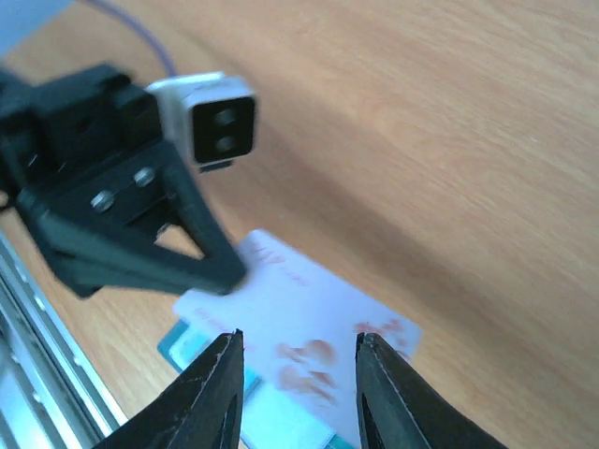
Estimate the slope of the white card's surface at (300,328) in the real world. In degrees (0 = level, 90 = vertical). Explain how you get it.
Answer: Normal (right, down, forward): x=0.14, y=-0.67, z=-0.73
Up: x=-0.16, y=-0.37, z=-0.92
Result: 27°.
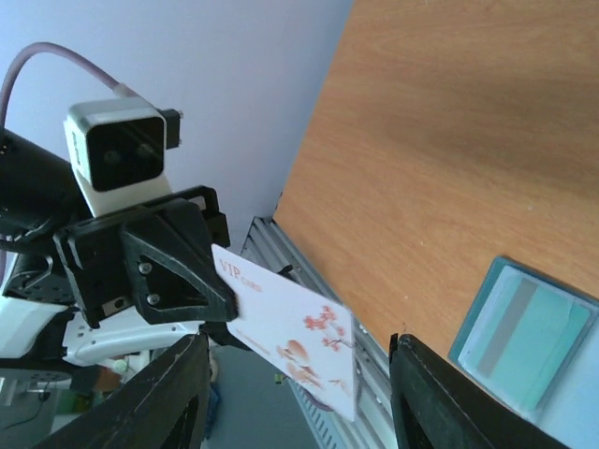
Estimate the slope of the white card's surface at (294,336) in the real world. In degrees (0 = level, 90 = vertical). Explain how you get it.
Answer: Normal (right, down, forward): x=-0.70, y=0.32, z=-0.63
Up: x=-0.86, y=-0.19, z=-0.48
Result: 33°.
